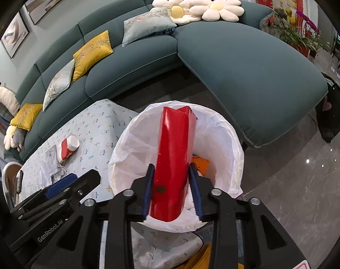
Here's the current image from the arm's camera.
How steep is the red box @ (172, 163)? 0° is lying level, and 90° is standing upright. 12 degrees
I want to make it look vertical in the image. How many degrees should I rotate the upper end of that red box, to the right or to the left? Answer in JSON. {"turn": "left", "degrees": 8}
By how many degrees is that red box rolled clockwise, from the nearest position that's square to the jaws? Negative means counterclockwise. 9
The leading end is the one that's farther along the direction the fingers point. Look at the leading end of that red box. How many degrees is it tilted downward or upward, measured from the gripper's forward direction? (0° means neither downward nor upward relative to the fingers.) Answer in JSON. {"direction": "up", "degrees": 63}
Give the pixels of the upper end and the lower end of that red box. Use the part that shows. (180, 105) and (163, 221)
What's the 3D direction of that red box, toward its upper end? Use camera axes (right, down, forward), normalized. [0.14, -0.97, 0.21]
